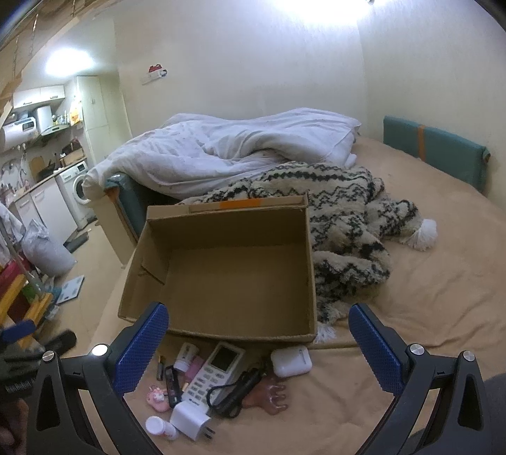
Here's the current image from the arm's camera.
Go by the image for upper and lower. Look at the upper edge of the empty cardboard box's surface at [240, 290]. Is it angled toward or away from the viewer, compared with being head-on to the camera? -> Away from the viewer
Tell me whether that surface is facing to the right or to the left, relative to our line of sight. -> To the left
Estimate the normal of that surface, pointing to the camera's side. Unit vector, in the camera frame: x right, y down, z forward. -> x=-0.19, y=-0.61, z=-0.77
